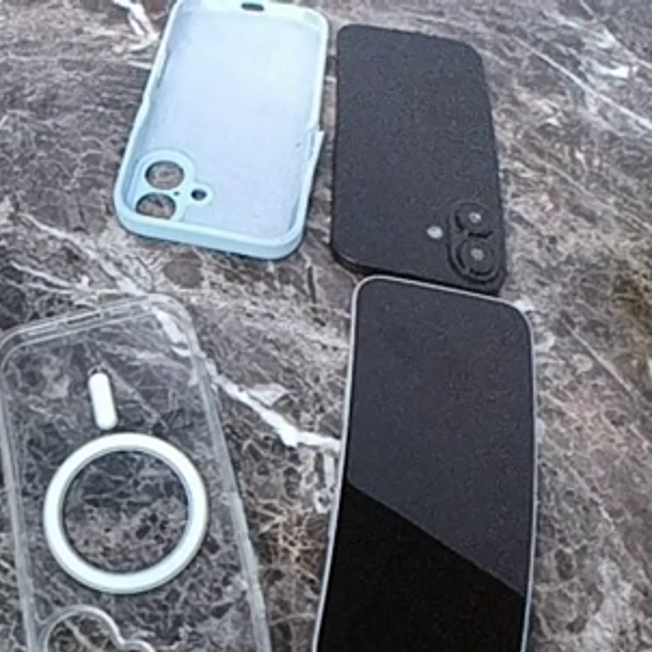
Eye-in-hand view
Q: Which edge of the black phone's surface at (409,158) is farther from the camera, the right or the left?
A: Right
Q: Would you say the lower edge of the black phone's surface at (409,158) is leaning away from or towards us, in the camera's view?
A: Towards
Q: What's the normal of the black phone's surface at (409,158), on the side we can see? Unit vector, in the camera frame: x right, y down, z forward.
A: (0.13, -0.50, -0.86)
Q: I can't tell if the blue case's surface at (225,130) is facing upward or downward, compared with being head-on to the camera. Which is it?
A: Up
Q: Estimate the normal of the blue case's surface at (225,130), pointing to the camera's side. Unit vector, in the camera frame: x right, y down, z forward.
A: (0.13, -0.49, -0.86)
